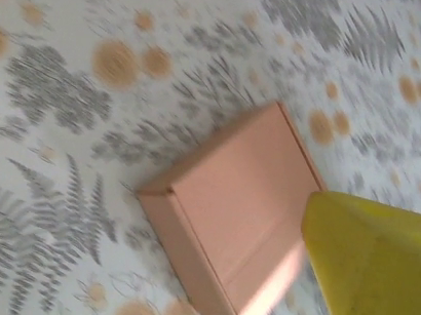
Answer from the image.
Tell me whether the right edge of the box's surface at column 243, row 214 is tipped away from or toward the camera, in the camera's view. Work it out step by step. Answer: Normal (right, down, forward): [0.68, -0.09, -0.73]
Result: Away.
